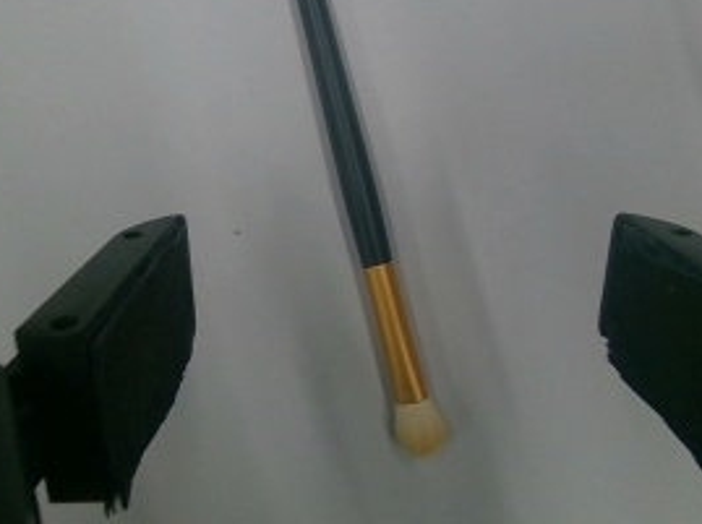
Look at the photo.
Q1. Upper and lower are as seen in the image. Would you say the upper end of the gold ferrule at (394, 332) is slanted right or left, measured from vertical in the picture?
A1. left

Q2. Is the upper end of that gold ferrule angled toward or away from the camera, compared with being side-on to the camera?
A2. toward the camera

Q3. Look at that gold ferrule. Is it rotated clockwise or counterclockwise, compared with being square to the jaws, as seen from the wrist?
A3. counterclockwise

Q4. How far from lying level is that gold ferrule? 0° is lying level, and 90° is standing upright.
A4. 2°

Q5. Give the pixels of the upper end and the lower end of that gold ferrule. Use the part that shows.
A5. (377, 266) and (413, 402)

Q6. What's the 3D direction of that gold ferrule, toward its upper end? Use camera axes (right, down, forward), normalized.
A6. (-0.25, -0.96, -0.10)

